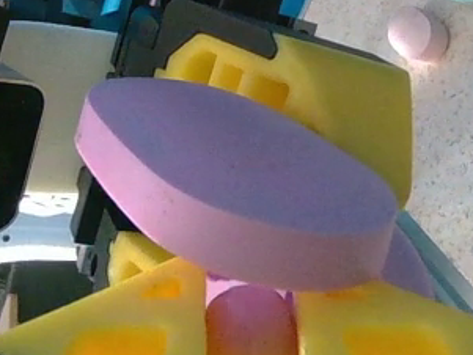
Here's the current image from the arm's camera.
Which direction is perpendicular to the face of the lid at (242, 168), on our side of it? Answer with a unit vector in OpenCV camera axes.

(0.24, -0.87, -0.44)

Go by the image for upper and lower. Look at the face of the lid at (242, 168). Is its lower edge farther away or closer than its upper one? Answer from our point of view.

closer

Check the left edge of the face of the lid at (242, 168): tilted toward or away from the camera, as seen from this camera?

toward

